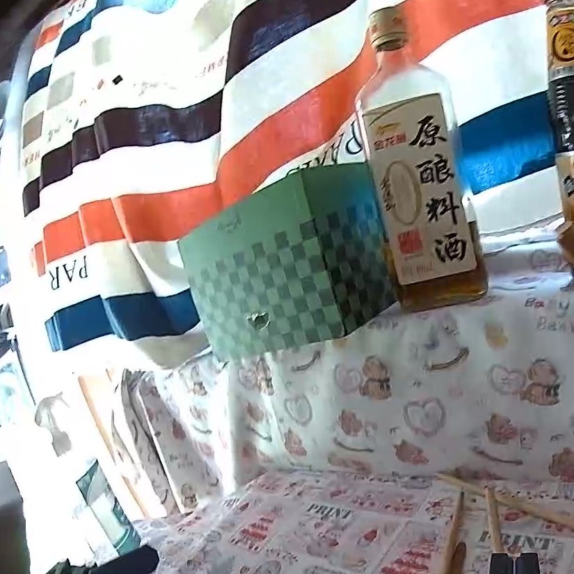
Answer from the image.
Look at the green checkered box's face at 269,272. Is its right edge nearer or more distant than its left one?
Nearer
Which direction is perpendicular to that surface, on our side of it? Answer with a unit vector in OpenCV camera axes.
(-0.63, 0.30, -0.71)
